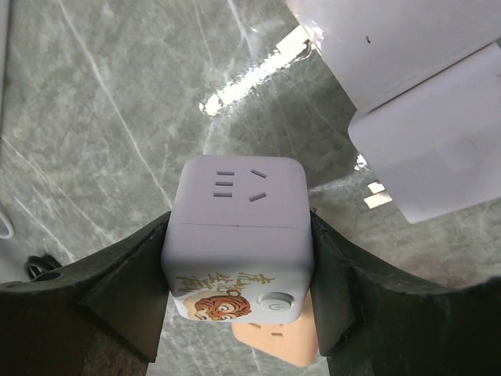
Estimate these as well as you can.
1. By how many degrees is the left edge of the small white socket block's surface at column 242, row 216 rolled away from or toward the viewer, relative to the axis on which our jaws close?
Toward by 2°
